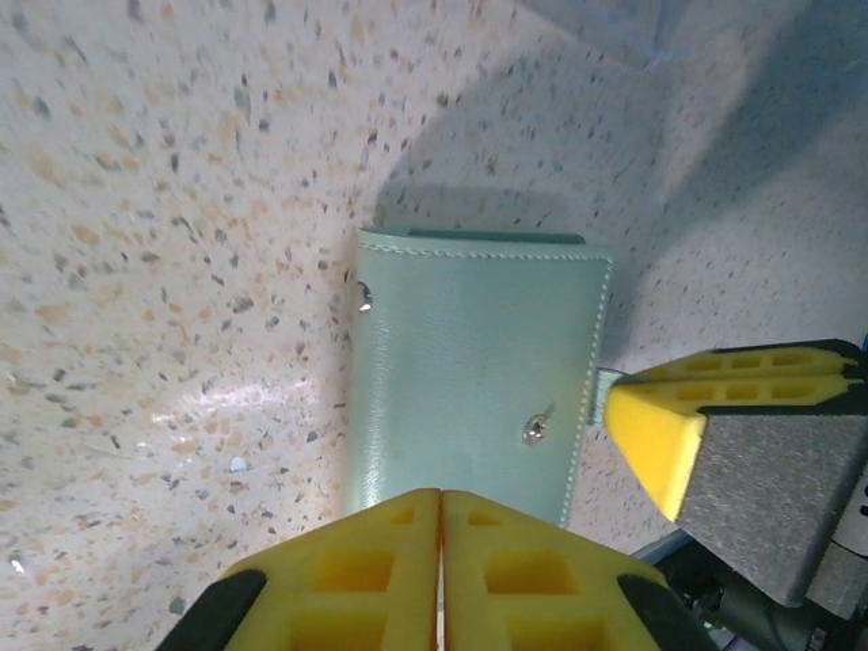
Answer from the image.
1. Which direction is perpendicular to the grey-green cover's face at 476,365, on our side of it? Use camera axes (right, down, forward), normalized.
(0.53, 0.27, -0.81)
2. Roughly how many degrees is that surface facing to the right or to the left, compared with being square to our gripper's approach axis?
Right by 33°.
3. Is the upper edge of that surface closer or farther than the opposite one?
Closer.
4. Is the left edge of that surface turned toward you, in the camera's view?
Yep.
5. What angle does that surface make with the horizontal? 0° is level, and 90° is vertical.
7°.
